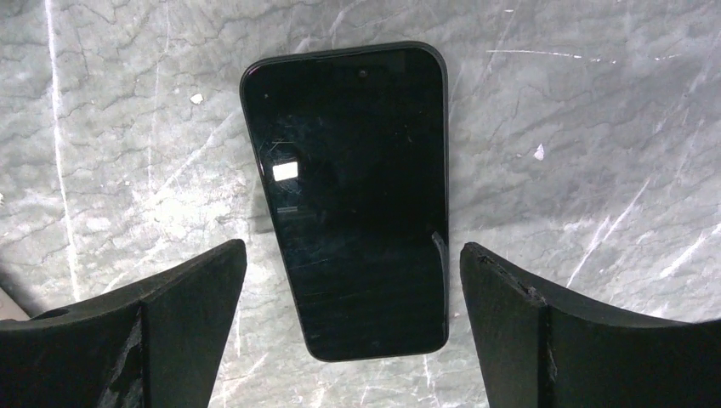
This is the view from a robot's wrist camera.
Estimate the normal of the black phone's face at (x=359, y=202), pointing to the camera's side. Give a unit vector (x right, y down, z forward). (0.02, 0.45, -0.89)
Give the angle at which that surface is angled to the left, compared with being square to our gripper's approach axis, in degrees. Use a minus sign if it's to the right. -3
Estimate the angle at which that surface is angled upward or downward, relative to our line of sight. down by 26°
